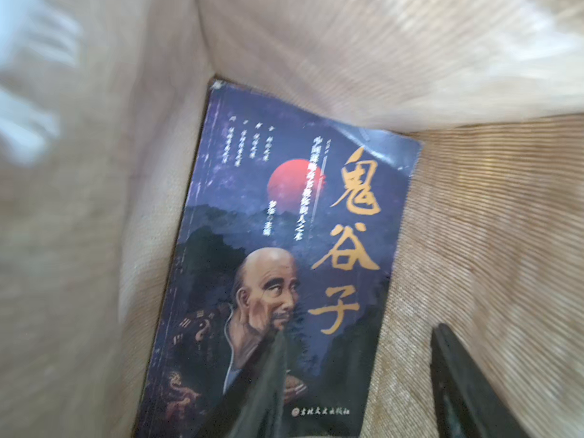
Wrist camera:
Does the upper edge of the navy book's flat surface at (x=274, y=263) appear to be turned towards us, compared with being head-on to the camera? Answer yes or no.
yes
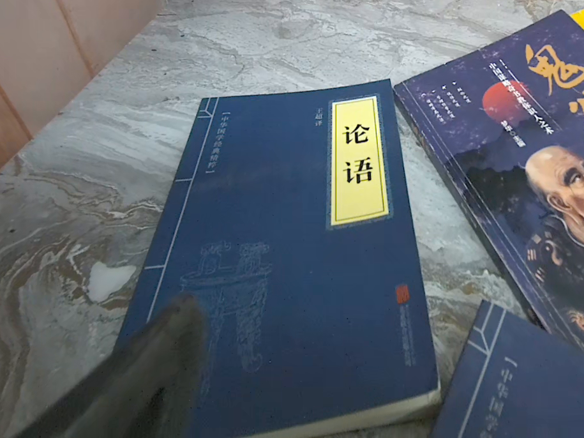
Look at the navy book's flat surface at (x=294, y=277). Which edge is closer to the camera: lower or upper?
lower
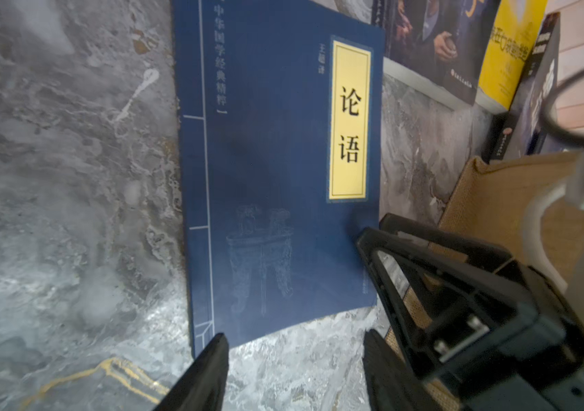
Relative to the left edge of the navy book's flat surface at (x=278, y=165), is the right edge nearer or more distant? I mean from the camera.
more distant
